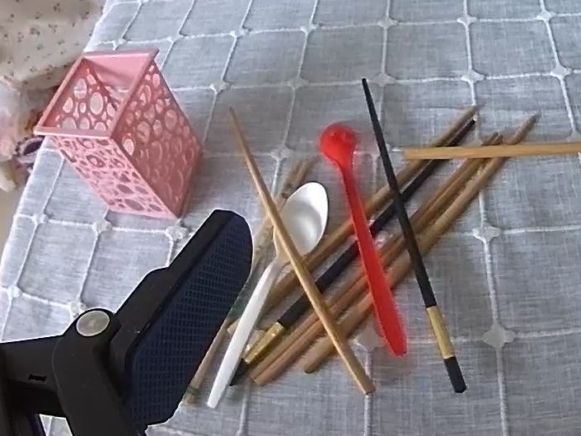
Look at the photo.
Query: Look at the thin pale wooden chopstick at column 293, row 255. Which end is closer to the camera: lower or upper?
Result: Lower.
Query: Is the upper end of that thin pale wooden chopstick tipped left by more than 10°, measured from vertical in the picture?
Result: Yes.
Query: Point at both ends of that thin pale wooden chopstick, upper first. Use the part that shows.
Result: column 229, row 109 and column 370, row 394
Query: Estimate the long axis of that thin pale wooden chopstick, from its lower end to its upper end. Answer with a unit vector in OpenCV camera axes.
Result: (-0.36, -0.75, 0.56)
